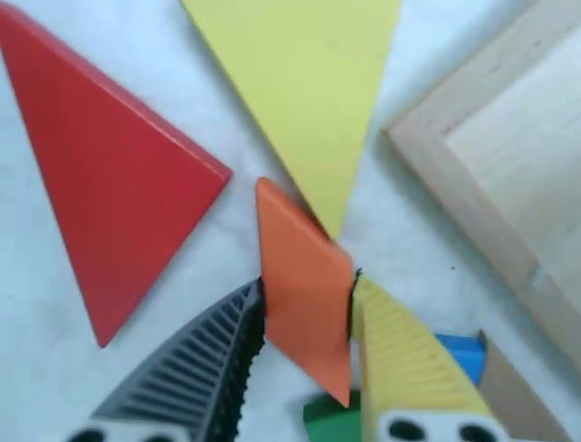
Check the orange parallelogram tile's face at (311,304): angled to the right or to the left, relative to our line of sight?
left

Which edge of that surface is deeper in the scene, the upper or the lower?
lower

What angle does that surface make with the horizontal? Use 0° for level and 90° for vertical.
8 degrees

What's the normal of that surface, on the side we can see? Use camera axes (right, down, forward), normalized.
x=-0.18, y=0.38, z=-0.91

